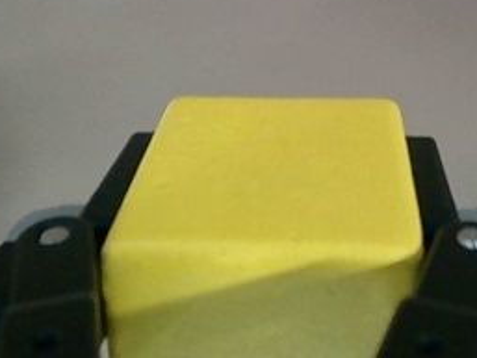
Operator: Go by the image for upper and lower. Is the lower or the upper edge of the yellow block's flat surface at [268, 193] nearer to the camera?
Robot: the lower edge
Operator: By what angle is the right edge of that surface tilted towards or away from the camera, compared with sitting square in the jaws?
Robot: 1° away from the camera
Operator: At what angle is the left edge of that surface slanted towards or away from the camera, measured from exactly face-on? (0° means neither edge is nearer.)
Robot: 4° away from the camera
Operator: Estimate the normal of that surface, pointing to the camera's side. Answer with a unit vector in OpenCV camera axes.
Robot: x=-0.05, y=-0.81, z=-0.58
